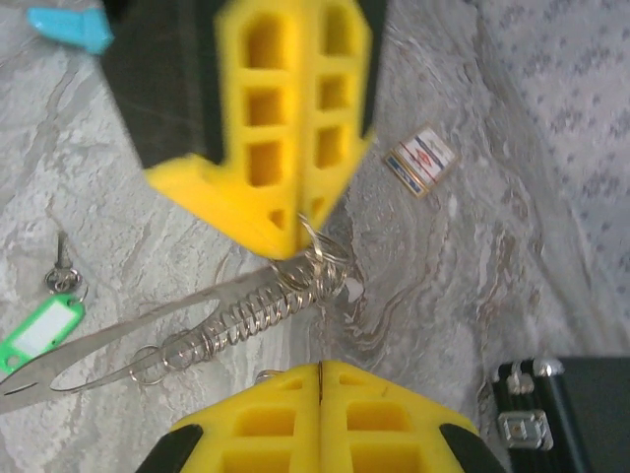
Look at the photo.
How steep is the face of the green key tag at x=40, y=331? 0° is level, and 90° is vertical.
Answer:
1°.
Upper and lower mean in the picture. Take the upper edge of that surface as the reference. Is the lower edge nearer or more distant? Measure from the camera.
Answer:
Nearer.
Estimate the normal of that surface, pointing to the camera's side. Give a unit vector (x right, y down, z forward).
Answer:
(0.43, -0.39, -0.81)
